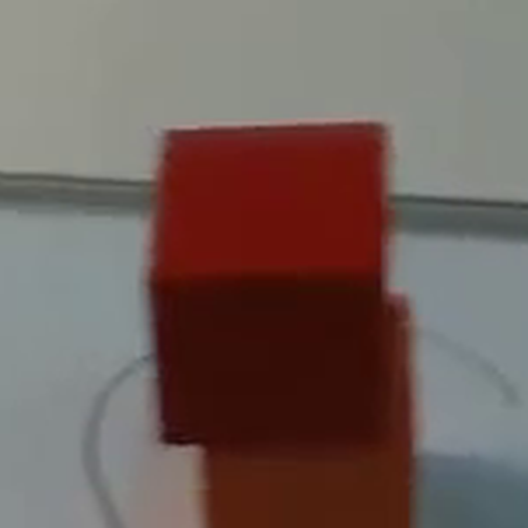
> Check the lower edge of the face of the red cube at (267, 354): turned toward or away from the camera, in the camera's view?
away from the camera
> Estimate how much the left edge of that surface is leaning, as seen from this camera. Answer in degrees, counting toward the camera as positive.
-2
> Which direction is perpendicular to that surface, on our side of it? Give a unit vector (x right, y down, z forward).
x=-0.03, y=0.62, z=-0.78
